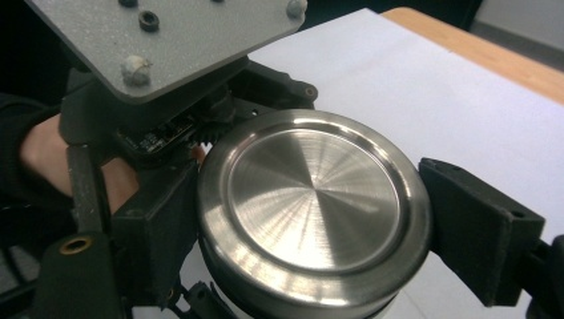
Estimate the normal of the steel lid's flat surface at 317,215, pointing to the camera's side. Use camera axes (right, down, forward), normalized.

[0.08, -0.61, -0.79]

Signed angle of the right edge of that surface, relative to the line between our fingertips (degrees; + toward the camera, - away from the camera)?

-4

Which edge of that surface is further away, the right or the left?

right

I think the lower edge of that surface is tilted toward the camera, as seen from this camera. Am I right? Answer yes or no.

yes

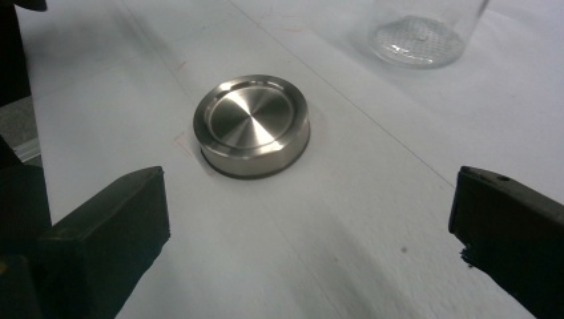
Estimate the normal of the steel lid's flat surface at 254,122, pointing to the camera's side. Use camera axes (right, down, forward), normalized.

[-0.10, -0.56, -0.82]

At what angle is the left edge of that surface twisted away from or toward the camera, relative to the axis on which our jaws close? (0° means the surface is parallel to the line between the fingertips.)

away by 7°

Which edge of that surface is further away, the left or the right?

left

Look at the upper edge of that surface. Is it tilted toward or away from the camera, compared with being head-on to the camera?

away

